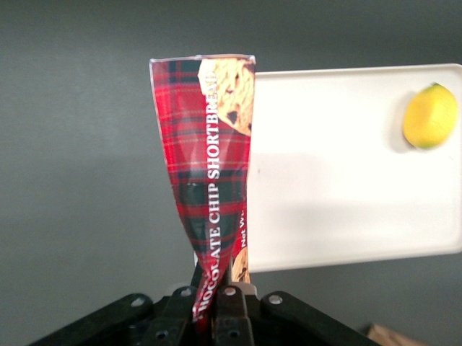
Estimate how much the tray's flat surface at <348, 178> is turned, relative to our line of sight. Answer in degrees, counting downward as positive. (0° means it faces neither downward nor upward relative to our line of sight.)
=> 5
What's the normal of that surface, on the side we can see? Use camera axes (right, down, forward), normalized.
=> [0.06, 0.06, -1.00]
